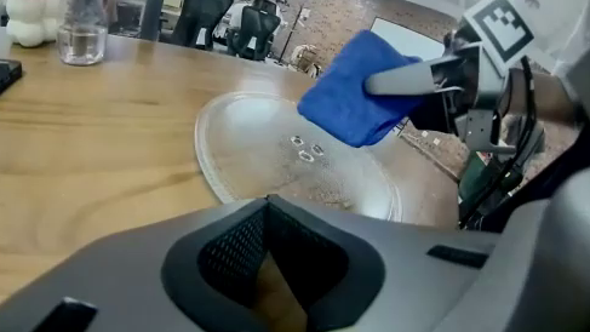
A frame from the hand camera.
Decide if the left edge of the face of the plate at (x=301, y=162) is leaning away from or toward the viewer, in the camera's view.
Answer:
toward the viewer
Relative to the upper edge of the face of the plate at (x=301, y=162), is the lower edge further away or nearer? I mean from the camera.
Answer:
nearer
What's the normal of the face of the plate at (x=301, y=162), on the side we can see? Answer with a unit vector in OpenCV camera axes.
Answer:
(0.46, -0.67, -0.58)
